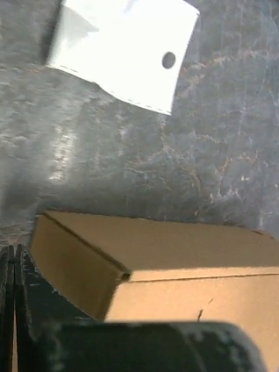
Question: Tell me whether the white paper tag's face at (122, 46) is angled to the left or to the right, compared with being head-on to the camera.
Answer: to the right

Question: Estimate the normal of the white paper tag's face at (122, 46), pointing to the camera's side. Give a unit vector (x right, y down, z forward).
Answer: (0.64, 0.21, -0.74)

